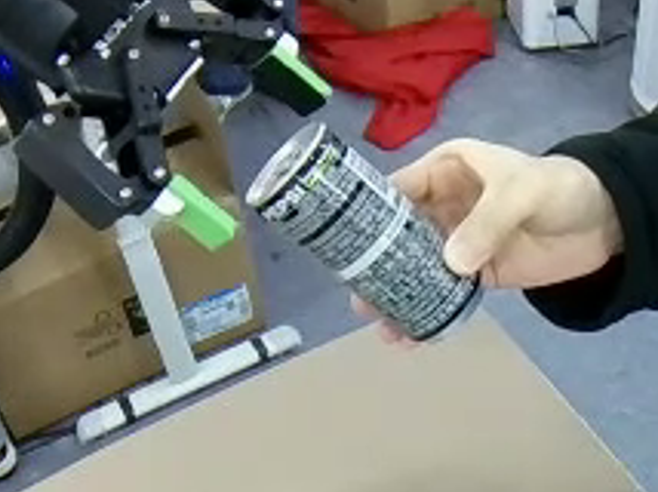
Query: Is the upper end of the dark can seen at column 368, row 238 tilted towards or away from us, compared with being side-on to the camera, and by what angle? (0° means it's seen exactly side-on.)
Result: towards us by 20°
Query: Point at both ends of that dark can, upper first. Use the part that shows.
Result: column 279, row 150 and column 455, row 327
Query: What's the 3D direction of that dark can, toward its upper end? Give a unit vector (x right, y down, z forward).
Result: x=-0.67, y=-0.67, z=-0.32
